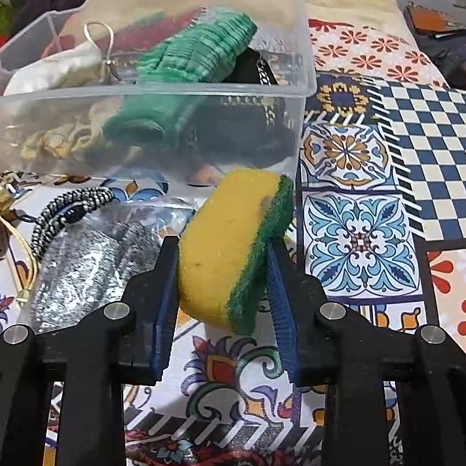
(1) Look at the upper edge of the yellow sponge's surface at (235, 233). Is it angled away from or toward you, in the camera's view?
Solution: away
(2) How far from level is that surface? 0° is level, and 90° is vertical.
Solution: 4°
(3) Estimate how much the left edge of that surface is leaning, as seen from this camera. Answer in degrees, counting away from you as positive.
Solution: 9
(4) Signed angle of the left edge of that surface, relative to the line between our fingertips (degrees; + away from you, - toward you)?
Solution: 10
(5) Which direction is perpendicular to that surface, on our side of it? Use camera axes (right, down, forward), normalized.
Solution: (-0.14, -0.53, -0.83)
